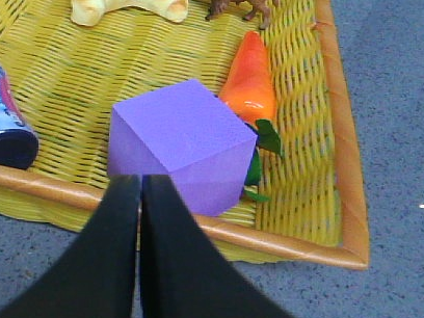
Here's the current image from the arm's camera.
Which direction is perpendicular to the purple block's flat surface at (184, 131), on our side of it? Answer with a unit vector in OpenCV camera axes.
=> [0.16, -0.69, -0.71]
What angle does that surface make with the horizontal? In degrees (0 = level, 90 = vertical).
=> 6°
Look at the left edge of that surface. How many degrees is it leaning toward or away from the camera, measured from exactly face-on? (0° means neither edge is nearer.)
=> toward by 10°
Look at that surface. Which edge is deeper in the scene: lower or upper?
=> upper
